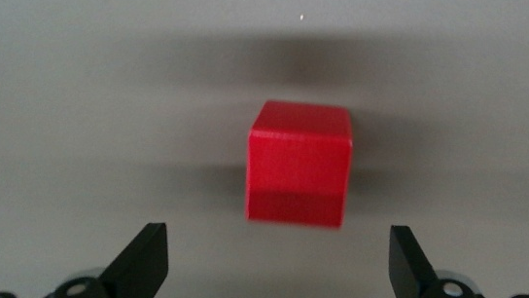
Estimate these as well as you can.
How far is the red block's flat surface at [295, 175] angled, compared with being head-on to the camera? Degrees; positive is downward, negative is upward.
27
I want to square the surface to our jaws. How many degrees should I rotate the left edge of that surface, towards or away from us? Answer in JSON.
{"turn": "towards", "degrees": 1}
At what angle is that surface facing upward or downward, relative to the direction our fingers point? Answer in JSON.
{"direction": "down", "degrees": 9}
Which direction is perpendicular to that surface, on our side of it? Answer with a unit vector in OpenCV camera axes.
[-0.11, 0.38, -0.92]
